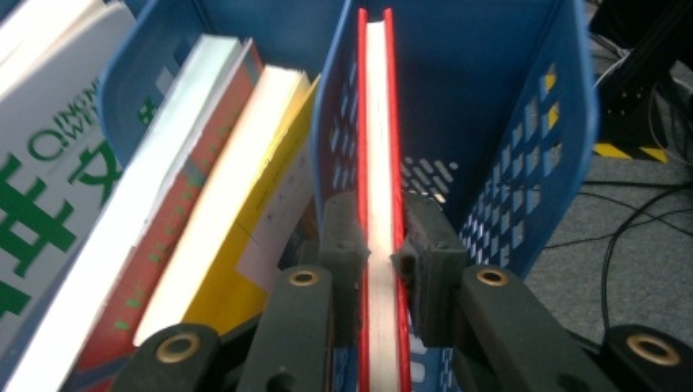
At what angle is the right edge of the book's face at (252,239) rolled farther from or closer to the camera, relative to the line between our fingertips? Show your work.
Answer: Normal (right, down, forward): x=0.92, y=0.28, z=-0.27
Line between the fingertips: x=1.00, y=0.01, z=0.01
Result: farther by 67°
